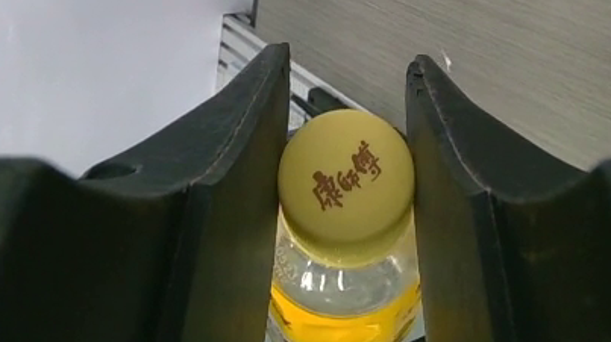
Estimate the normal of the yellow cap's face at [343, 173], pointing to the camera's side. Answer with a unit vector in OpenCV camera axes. [-0.03, -0.18, -0.98]
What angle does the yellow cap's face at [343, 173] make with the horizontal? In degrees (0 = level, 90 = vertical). 58°
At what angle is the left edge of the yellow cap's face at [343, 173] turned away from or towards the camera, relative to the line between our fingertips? Towards the camera by 3°
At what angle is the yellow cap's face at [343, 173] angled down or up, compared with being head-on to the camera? Up by 10°
